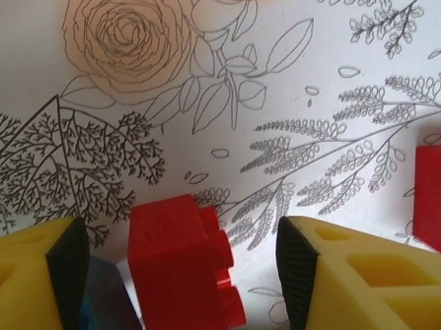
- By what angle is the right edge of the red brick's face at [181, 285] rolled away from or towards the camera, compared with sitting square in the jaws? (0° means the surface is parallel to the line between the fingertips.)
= Away from the camera by 3 degrees.
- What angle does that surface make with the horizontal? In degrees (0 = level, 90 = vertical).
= 3 degrees.
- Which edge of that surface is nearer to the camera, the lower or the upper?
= The upper edge.
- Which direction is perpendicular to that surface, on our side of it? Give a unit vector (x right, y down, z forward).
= [0.15, 0.26, -0.96]
